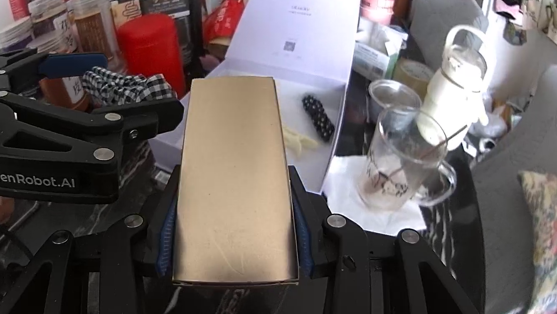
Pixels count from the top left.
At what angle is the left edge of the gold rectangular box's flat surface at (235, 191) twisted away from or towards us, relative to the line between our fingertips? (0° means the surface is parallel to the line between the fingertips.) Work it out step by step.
Normal (right, down, forward): (0.12, -0.46, -0.88)
Line between the fingertips: (0.99, -0.02, 0.17)
Result: Away by 2°.

